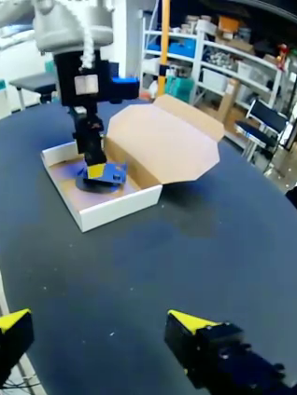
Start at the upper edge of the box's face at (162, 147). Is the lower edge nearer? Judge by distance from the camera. yep
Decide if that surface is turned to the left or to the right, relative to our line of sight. left
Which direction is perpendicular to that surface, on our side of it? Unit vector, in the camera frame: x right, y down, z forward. (-0.21, -0.49, -0.85)
